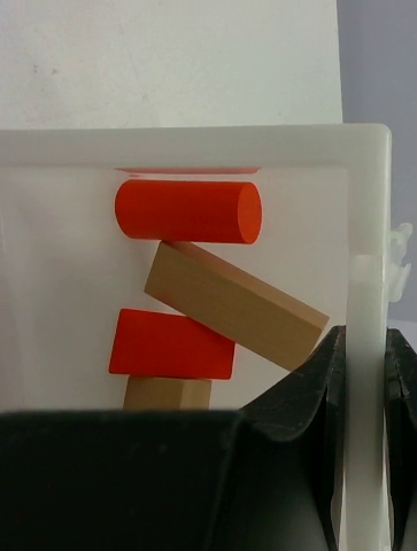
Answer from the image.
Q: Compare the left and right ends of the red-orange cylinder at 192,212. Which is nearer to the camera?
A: The right end.
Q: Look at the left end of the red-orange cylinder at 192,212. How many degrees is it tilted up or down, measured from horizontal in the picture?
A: Up by 3°.
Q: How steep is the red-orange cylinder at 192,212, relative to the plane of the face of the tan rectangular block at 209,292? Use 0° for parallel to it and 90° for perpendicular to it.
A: 0°.
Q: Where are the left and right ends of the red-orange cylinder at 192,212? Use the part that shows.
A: 115,208 and 261,215
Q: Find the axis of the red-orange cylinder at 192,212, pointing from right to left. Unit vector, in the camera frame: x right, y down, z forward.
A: x=-0.90, y=-0.06, z=0.43
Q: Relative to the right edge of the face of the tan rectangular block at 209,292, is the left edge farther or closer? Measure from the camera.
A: Farther.
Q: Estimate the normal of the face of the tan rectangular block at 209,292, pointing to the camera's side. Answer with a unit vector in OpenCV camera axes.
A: x=-0.42, y=-0.04, z=-0.91
